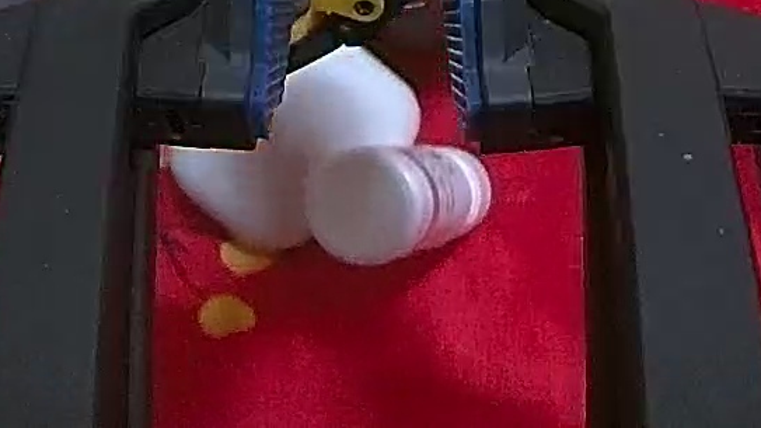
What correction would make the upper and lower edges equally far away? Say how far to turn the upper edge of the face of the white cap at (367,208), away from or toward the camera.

Turn it 3° away from the camera.

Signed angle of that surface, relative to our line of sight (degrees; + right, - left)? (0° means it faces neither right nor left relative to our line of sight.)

-24

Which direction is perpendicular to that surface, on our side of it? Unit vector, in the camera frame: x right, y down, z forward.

x=-0.40, y=0.05, z=-0.91

